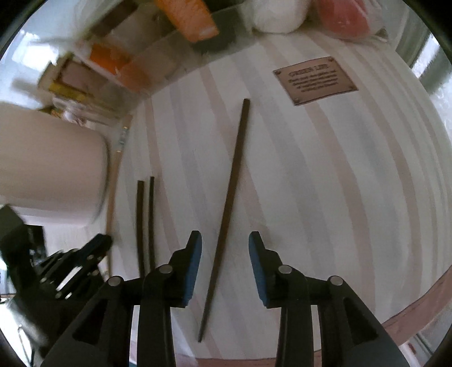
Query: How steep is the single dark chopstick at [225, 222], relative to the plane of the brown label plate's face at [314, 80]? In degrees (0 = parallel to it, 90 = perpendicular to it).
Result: 1°.
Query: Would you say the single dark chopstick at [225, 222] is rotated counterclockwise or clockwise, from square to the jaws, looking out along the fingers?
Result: CW.
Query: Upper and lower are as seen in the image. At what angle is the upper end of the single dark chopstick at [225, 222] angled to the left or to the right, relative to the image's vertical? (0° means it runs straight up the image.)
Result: 11° right.
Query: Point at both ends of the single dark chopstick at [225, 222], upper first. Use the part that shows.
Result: [248, 98] and [200, 343]
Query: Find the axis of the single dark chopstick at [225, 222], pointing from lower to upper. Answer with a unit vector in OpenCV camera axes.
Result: x=0.19, y=-0.98, z=0.05
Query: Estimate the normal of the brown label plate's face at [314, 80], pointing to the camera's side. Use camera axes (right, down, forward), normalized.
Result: x=-0.32, y=-0.09, z=-0.94
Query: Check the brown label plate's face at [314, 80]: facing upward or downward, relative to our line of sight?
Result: Up.
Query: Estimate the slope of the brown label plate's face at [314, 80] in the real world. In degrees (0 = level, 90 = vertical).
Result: 0°.
